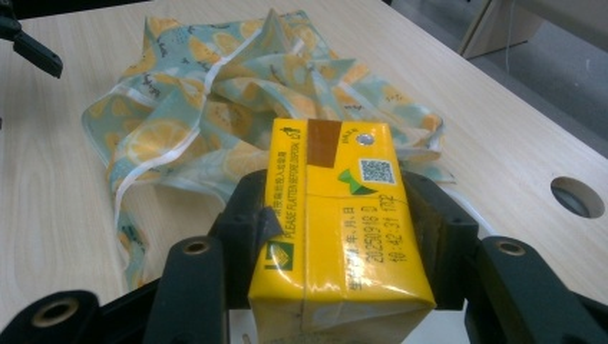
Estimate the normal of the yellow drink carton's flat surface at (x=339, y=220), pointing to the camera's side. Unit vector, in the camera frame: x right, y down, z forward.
[0.04, -0.64, -0.77]

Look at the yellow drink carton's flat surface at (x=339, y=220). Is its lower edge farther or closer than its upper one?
Closer.

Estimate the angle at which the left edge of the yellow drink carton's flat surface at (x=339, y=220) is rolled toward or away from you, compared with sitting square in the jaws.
2 deg toward.

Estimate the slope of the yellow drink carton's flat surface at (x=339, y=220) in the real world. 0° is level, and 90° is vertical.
4 deg.

